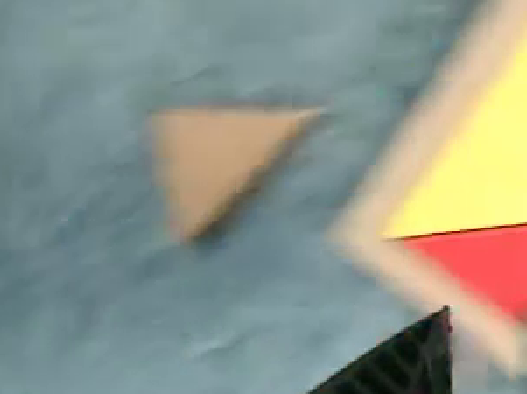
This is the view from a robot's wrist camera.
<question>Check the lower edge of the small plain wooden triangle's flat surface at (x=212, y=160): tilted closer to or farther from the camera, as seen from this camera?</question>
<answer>farther</answer>
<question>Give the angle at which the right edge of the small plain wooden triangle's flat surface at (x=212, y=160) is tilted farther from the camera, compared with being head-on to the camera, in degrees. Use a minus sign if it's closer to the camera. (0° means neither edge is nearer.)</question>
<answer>-21</answer>
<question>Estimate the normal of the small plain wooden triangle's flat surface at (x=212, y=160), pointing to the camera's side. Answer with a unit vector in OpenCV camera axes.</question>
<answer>[-0.30, 0.24, -0.92]</answer>
